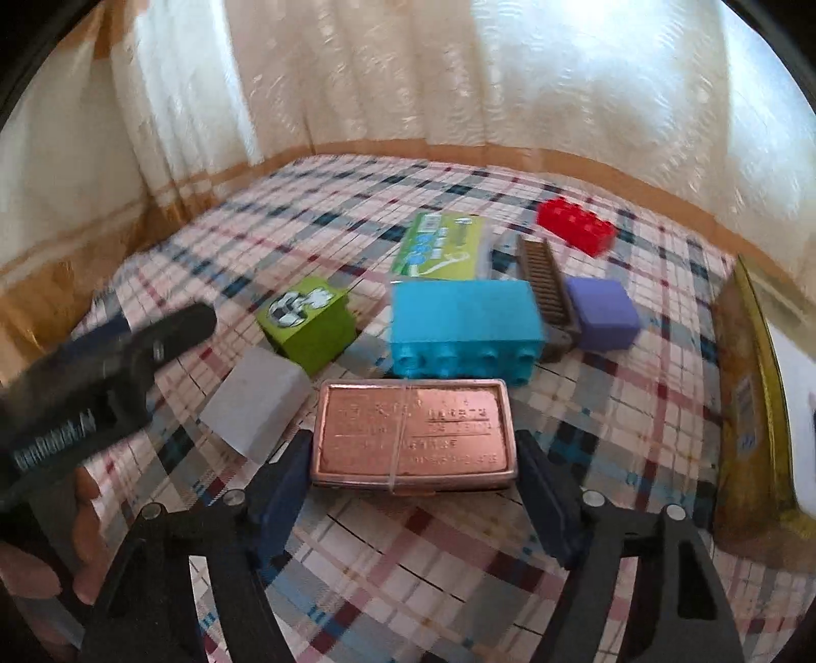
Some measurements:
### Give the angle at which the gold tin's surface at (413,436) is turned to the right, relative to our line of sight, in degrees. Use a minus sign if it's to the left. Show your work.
Normal (right, down, forward): x=-0.06, y=-0.67, z=-0.74
Result: -3

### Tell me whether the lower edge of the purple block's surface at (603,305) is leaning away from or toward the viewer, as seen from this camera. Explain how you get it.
Normal (right, down, forward): x=-0.11, y=-0.66, z=-0.75
Result: toward

